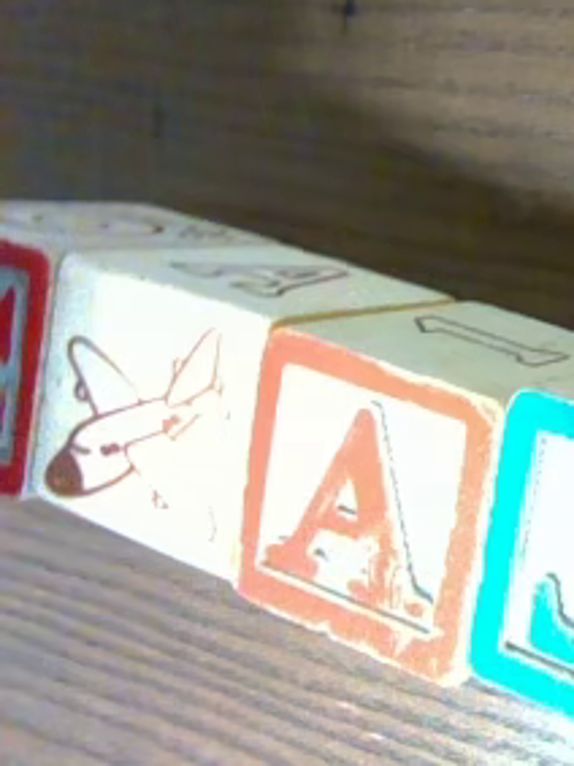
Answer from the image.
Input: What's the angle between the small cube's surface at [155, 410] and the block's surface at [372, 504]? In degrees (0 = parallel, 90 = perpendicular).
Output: 2°
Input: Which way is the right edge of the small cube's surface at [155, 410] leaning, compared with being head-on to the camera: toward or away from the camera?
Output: toward
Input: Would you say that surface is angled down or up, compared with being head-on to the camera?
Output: down
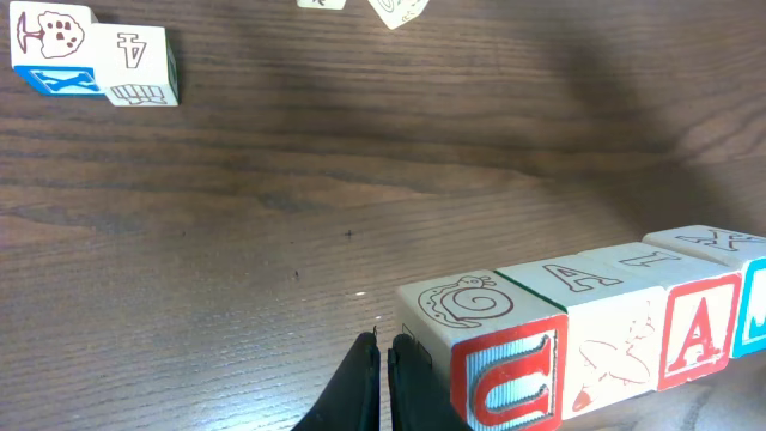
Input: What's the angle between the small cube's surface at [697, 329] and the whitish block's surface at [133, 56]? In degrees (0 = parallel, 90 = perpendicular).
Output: 17°
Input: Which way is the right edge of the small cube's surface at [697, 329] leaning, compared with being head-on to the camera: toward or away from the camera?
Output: away
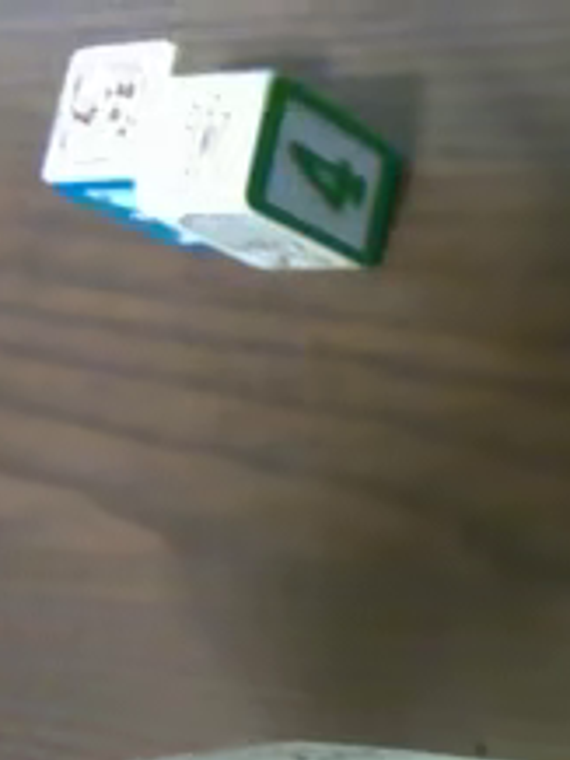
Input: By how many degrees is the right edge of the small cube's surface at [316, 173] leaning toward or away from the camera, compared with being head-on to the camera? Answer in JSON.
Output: {"direction": "away", "degrees": 40}
